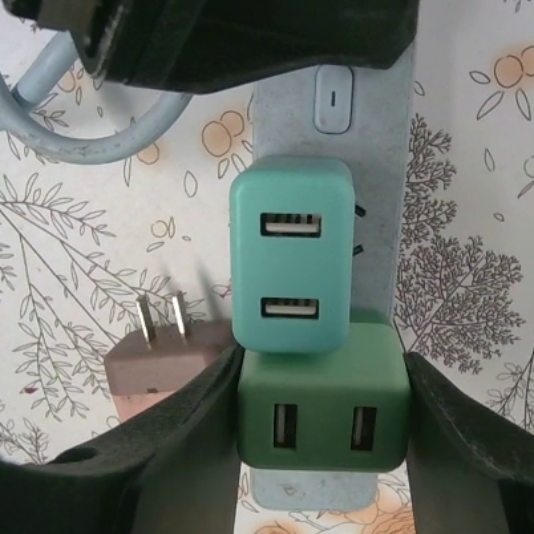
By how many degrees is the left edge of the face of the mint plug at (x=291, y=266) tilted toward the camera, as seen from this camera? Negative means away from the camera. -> -4
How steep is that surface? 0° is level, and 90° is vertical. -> 3 degrees.
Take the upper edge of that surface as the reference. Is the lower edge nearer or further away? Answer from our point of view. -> Further away.
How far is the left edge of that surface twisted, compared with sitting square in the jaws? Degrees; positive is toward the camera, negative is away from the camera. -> 1
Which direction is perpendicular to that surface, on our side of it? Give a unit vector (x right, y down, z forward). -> x=-0.11, y=0.27, z=-0.96
